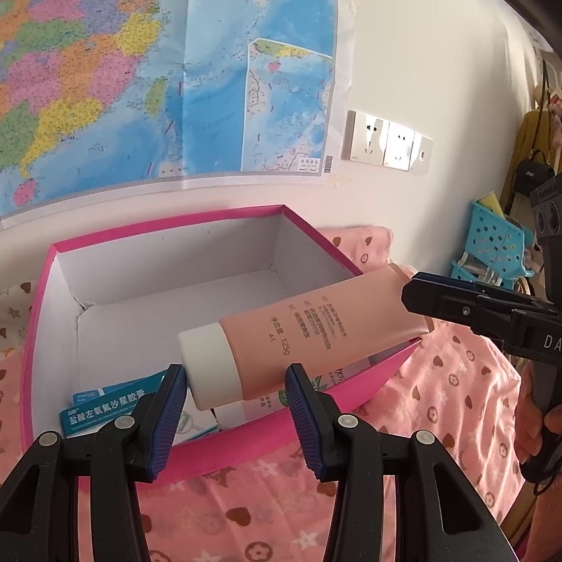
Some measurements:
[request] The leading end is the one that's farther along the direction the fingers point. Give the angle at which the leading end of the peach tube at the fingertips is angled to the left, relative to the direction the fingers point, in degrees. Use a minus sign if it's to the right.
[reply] -72
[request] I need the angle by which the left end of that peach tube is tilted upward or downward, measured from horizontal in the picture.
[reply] Down by 20°.
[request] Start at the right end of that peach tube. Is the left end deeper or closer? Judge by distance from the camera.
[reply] Closer.
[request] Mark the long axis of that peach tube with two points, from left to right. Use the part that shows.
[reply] <185, 374> and <420, 289>
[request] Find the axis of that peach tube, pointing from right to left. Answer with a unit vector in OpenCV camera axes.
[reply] x=-0.88, y=0.22, z=-0.43
